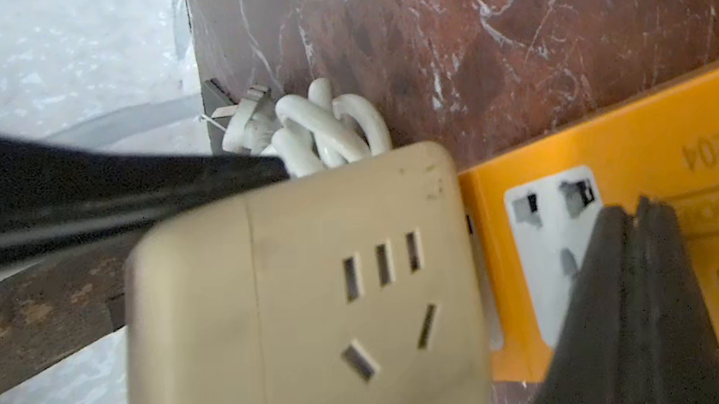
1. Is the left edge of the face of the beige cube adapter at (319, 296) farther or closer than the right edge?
Closer
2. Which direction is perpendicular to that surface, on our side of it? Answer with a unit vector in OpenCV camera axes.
[0.26, -0.04, -0.97]
